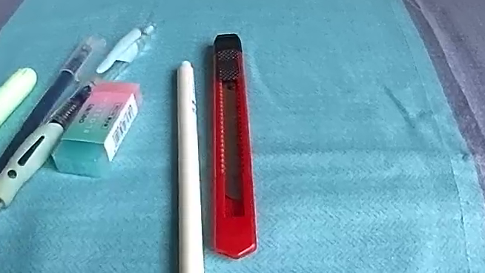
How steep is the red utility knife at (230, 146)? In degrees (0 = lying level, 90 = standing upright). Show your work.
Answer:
Ends: upper (224, 34); lower (235, 259)
Axis, lower to upper (right, down, forward): [-0.05, -0.72, 0.69]
Up: [-0.02, -0.71, -0.70]
Result: 2 degrees
